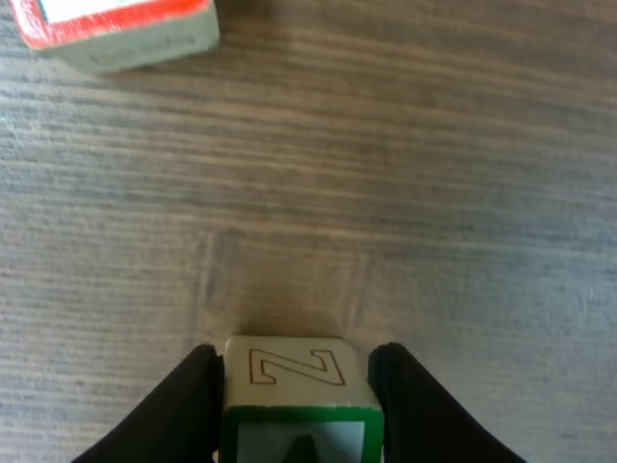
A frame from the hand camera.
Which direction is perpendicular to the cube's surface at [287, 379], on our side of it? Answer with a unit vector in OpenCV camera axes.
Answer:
x=0.08, y=-0.98, z=-0.16
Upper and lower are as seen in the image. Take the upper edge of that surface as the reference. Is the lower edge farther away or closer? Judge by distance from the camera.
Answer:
Closer
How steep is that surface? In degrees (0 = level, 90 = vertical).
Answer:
89°
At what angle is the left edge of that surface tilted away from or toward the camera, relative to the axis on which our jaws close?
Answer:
Toward by 4°
